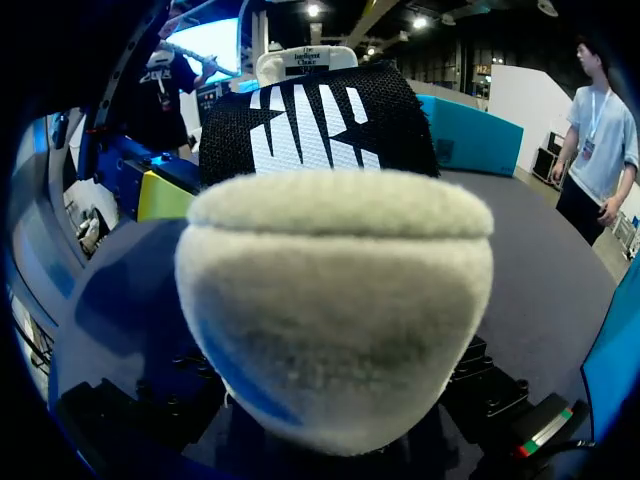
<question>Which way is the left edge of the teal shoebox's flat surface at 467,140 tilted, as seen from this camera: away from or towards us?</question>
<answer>Towards us.</answer>
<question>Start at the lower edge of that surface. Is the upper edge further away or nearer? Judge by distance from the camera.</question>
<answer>Nearer.</answer>
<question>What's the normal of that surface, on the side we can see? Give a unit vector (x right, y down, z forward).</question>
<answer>[0.08, 0.63, -0.77]</answer>
